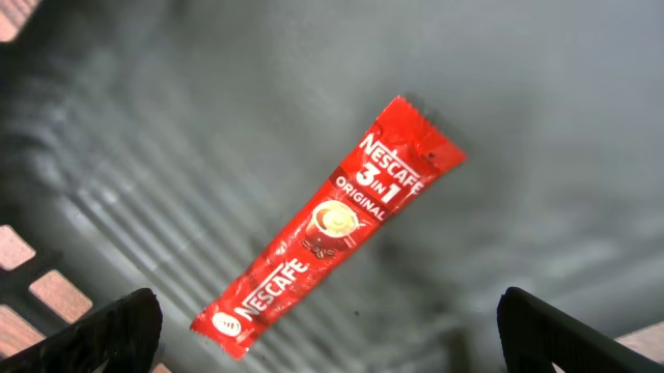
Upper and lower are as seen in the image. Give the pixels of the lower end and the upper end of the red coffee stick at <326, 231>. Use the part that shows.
<211, 350> and <430, 121>

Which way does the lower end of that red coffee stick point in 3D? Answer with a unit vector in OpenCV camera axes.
x=-0.63, y=0.69, z=0.36

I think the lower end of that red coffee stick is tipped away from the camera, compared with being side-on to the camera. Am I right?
Yes.

